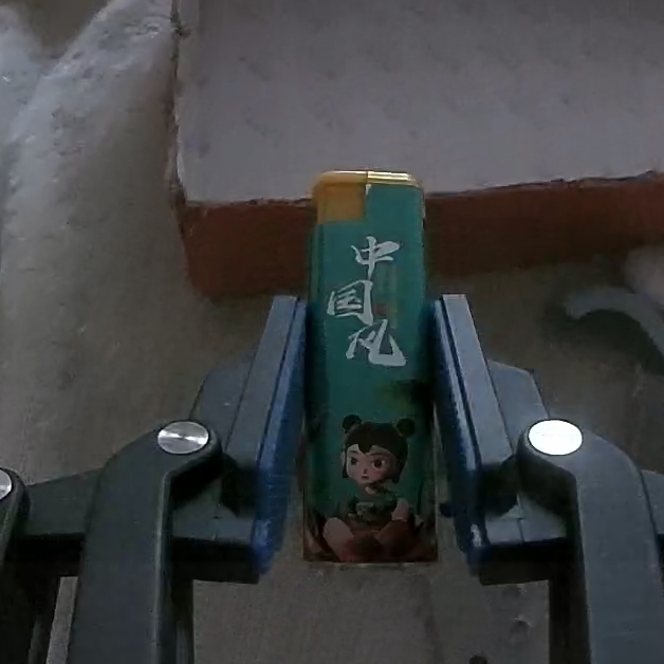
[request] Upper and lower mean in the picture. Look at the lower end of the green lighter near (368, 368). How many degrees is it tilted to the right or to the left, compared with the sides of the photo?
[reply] 0 deg
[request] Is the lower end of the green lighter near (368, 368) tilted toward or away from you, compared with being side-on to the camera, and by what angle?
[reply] 10 deg toward
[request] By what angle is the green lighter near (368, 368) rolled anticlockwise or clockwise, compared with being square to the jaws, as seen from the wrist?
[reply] 0 deg
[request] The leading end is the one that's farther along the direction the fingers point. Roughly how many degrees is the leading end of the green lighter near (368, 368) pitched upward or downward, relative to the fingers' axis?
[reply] 46 deg up
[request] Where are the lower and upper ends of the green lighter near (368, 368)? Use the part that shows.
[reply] (366, 564) and (369, 170)
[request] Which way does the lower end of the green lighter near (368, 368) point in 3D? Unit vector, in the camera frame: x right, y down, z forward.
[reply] [-0.03, 0.98, -0.22]
